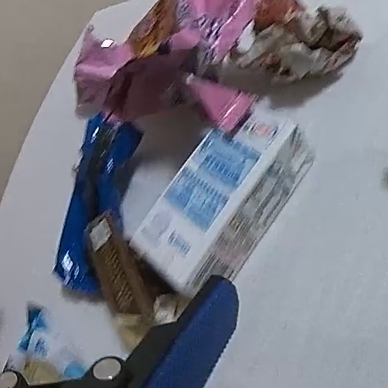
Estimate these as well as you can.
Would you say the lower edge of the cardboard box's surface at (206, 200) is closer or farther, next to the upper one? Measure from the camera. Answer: Closer.
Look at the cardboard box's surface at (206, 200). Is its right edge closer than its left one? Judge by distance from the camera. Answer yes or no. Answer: Yes.
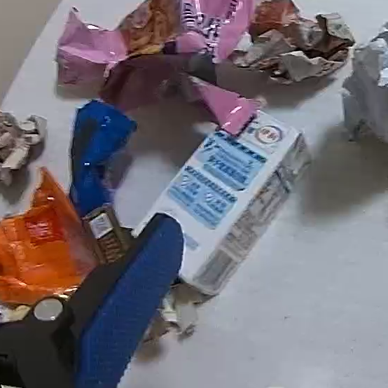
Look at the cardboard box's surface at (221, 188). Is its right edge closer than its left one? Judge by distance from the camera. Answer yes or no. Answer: Yes.
